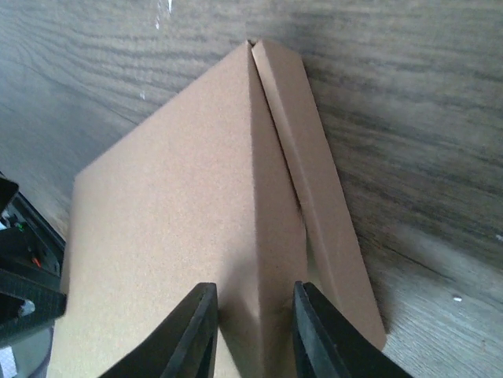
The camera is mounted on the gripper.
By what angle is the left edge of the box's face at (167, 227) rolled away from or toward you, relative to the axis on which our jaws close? Away by 44°
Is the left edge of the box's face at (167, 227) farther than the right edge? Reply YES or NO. YES
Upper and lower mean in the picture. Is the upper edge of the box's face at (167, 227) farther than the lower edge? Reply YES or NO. YES
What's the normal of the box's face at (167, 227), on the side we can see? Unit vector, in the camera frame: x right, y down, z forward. x=-0.70, y=-0.21, z=-0.68
